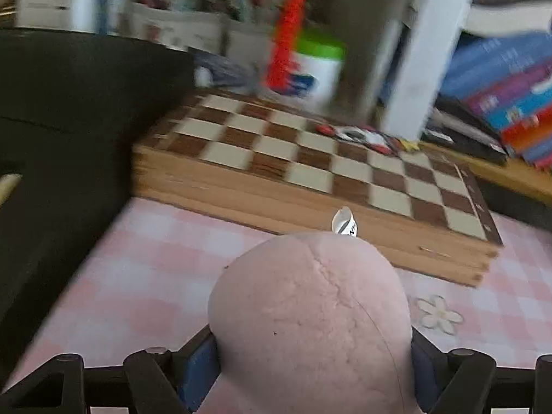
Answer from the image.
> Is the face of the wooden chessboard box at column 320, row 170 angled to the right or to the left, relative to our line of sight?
right
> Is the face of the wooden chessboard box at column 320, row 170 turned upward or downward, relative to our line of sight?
up
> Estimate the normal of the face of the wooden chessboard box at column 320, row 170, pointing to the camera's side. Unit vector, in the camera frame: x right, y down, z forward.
x=0.19, y=-0.79, z=-0.58
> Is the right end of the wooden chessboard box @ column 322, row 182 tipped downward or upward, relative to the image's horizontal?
down
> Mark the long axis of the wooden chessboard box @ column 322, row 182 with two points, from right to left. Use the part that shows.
column 503, row 238 and column 138, row 135
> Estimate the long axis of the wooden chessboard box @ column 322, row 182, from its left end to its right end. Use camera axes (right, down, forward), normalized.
x=0.96, y=0.26, z=-0.04
